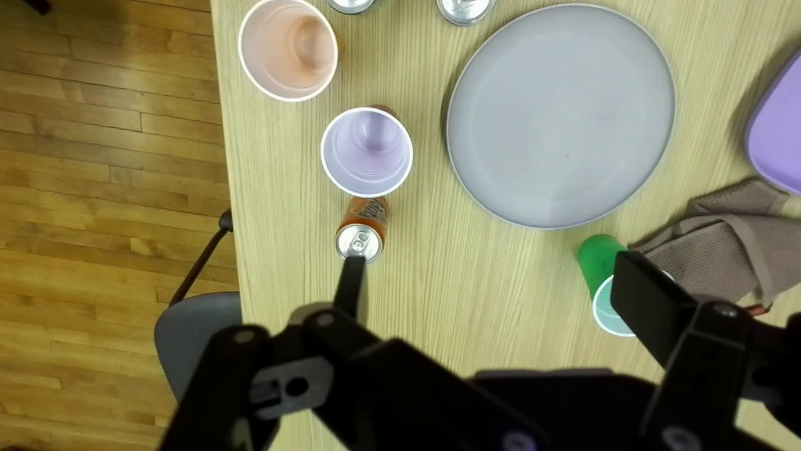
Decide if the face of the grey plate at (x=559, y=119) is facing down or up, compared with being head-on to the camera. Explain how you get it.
Normal (right, down, forward): (-0.07, 0.37, -0.92)
Result: Down
